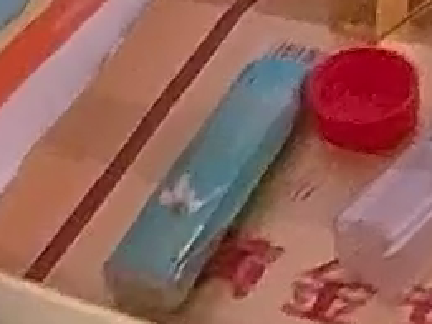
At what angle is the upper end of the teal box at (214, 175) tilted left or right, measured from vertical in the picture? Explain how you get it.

Ends: upper (301, 42); lower (130, 311)
Result: Right by 32 deg.

